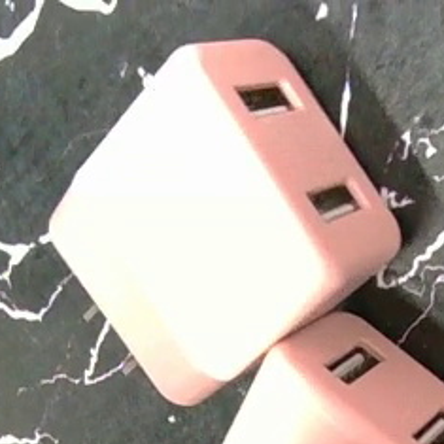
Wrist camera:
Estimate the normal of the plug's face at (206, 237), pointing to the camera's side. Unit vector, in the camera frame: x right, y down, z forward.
(-0.55, 0.18, -0.82)
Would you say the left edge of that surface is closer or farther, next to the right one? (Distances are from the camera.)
farther
